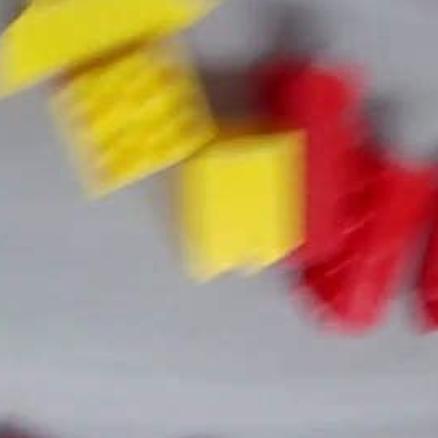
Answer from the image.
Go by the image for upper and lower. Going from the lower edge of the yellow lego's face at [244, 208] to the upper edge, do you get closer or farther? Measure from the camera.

Closer.

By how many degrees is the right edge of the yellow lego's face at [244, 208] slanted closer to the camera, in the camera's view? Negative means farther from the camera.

-22

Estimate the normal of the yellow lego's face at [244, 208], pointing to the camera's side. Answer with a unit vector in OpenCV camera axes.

x=0.32, y=0.33, z=-0.89

